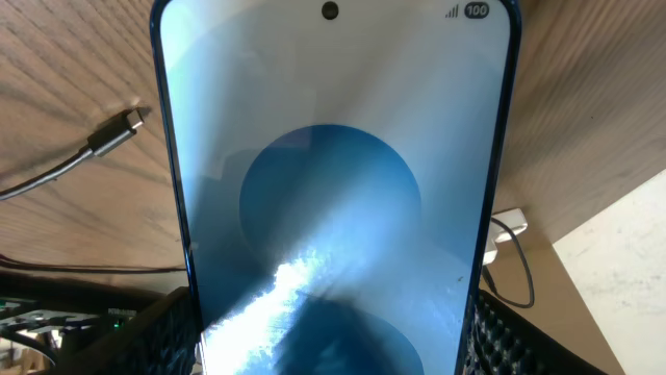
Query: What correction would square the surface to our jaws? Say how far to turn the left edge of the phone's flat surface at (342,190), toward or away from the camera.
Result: turn it 2 degrees toward the camera
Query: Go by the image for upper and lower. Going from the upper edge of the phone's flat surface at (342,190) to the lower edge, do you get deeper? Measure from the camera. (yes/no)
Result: yes
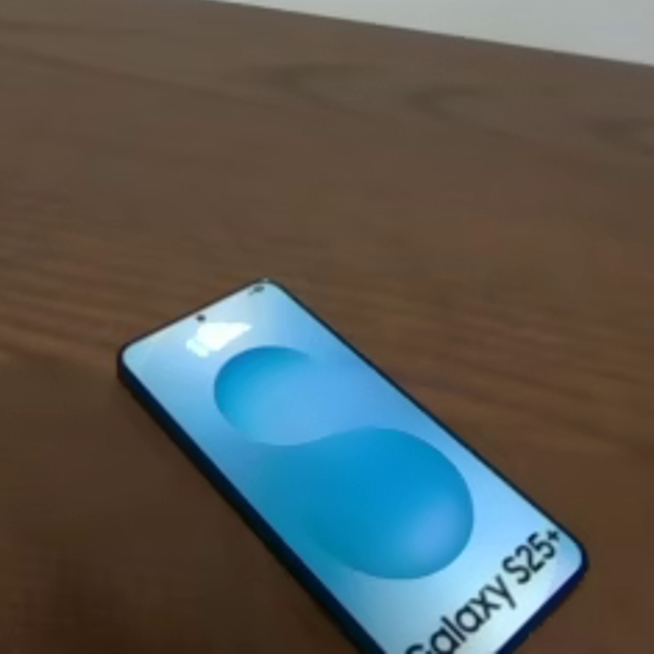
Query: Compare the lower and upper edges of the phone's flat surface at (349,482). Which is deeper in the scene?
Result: the upper edge
